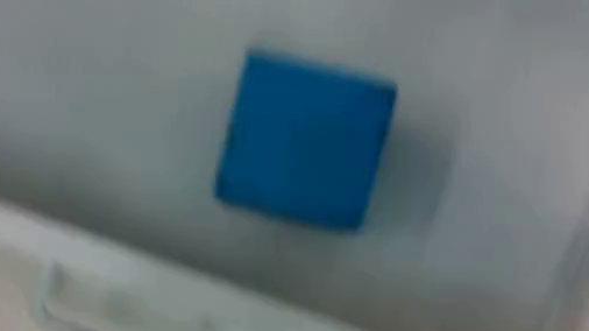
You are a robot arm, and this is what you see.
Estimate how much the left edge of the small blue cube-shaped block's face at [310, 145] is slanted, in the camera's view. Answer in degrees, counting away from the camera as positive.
3
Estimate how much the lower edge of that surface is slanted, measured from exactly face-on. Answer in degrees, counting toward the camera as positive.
7
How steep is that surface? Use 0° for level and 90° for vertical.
14 deg
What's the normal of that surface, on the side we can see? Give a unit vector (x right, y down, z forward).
x=-0.07, y=-0.10, z=-0.99
